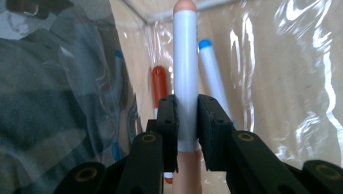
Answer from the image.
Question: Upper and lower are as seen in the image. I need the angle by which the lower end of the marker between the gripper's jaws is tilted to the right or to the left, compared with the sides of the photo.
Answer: 2° right

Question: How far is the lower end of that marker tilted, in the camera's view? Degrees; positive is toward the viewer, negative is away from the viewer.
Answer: 3

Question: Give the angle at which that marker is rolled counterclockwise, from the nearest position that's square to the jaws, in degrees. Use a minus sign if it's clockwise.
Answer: 2

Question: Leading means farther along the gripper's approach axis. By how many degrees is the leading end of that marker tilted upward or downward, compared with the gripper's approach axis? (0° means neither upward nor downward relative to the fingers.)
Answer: 69° up

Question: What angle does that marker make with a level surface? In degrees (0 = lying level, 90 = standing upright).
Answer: 6°

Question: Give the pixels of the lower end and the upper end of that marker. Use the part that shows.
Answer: (190, 193) and (183, 0)

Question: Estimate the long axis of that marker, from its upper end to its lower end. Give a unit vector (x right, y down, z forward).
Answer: x=0.03, y=1.00, z=-0.04

